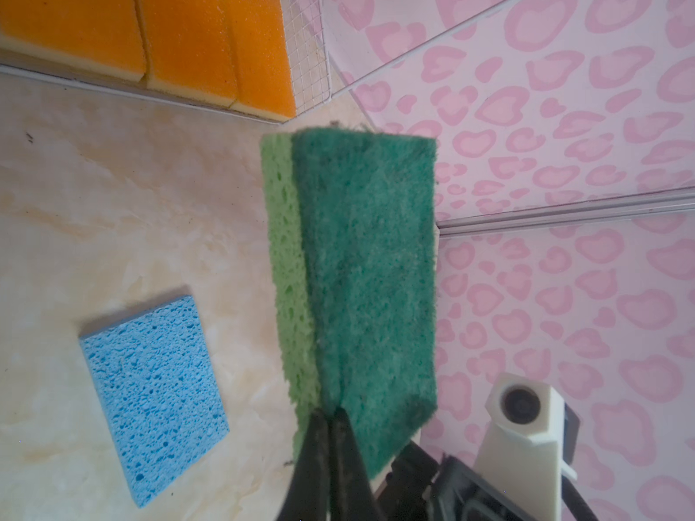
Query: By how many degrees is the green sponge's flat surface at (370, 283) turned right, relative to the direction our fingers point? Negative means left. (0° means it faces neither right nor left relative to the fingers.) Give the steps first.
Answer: Normal (right, down, forward): x=0.68, y=0.08, z=-0.72
Fingers: x=-0.07, y=-0.46, z=0.88
Result: 41
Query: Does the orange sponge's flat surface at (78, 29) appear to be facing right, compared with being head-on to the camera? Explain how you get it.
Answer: Normal (right, down, forward): x=0.81, y=0.00, z=-0.58
Result: Yes
